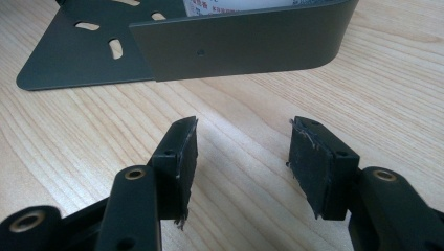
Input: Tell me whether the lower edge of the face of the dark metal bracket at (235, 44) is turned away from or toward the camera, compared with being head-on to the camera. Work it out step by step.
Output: Normal (right, down, forward): [0.02, 0.86, -0.51]
Result: Away
